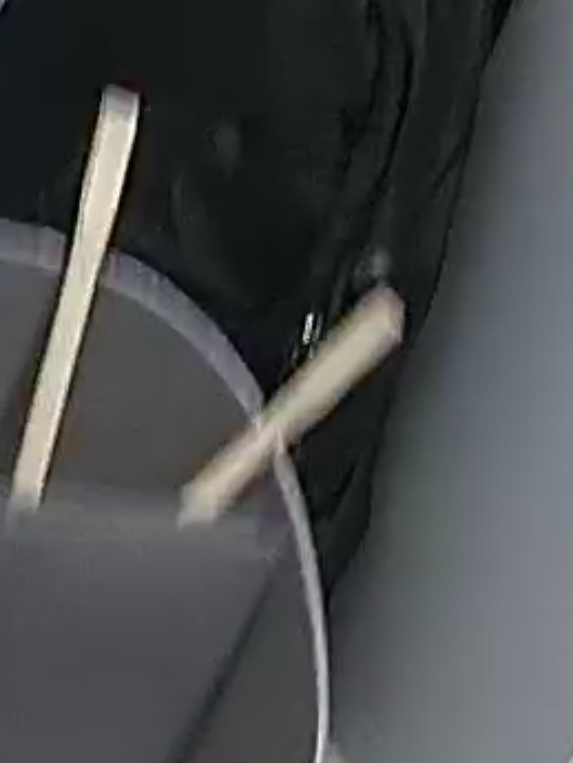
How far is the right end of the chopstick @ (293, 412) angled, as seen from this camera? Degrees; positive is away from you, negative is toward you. -6
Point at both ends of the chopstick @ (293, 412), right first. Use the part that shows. (404, 303) and (181, 521)
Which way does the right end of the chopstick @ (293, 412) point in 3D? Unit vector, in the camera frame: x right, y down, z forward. (0.71, -0.70, -0.10)
